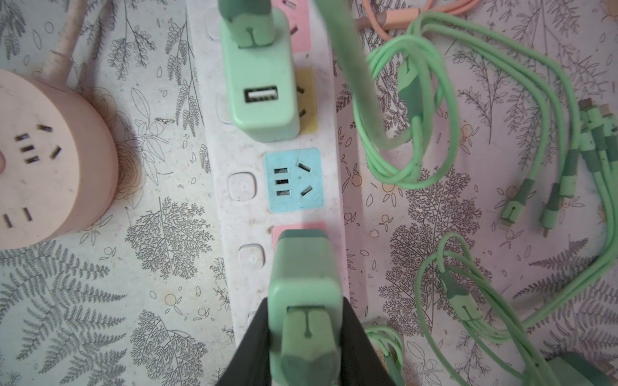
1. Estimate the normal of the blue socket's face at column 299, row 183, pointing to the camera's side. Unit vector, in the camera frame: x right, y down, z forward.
[0.04, 0.15, -0.99]
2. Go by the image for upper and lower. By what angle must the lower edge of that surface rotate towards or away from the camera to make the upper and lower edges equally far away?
turn it 7 degrees towards the camera
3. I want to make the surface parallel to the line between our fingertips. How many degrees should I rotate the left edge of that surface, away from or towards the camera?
turn it 1 degree away from the camera
